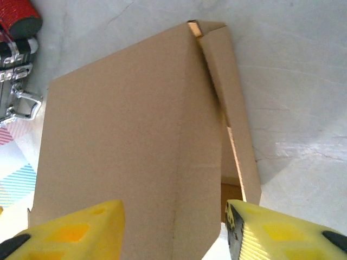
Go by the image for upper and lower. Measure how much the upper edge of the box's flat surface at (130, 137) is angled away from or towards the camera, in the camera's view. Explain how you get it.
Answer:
Normal (right, down, forward): x=-0.62, y=-0.10, z=-0.78
Result: 6 degrees away
